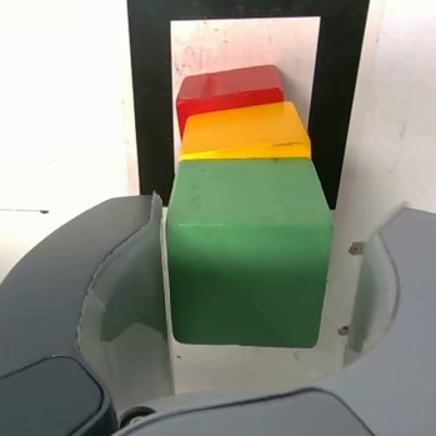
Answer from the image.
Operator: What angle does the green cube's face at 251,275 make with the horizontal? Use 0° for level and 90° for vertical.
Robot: 10 deg
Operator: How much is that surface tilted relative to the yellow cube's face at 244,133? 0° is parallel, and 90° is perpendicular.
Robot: 78 deg
